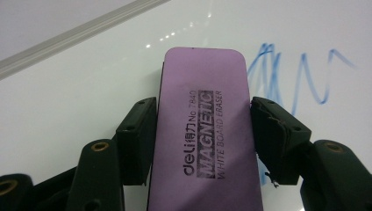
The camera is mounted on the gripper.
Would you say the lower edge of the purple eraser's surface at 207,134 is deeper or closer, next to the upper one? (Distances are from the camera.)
Closer

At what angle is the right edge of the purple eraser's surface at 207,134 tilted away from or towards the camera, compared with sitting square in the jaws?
0°

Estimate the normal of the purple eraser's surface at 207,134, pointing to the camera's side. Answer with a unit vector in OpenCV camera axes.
x=0.00, y=-0.44, z=-0.90

